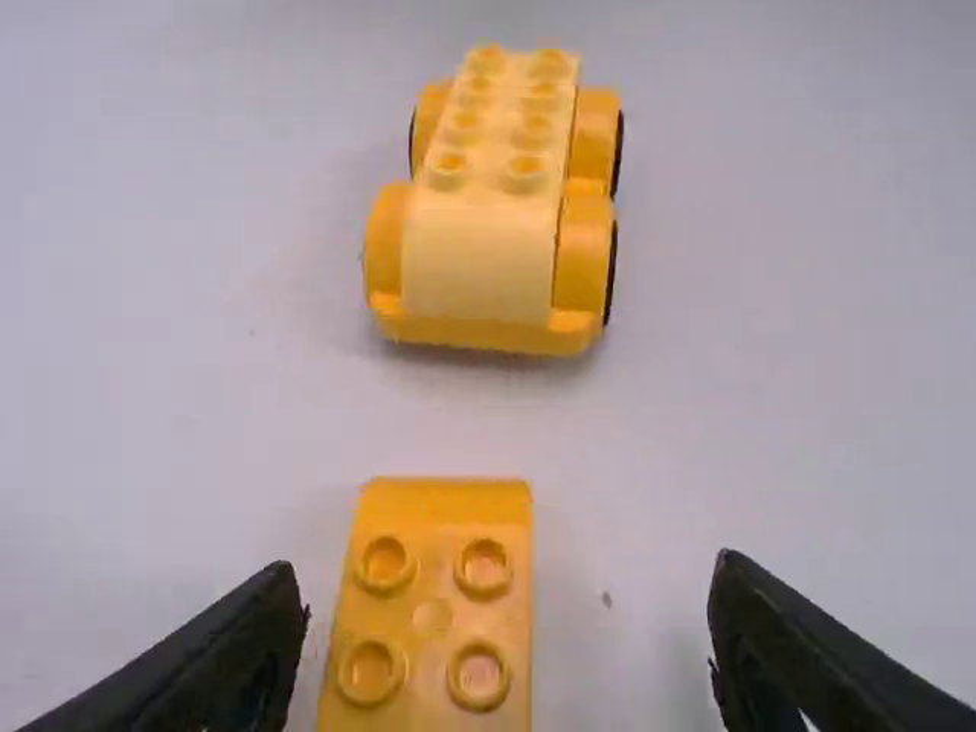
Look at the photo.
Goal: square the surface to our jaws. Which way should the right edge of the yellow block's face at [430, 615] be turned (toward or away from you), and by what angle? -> 0 deg
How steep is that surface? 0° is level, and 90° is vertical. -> 3 deg
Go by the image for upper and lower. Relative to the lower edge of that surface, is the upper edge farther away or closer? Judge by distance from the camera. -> farther away
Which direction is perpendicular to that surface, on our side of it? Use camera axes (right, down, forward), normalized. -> x=-0.03, y=-0.54, z=-0.84
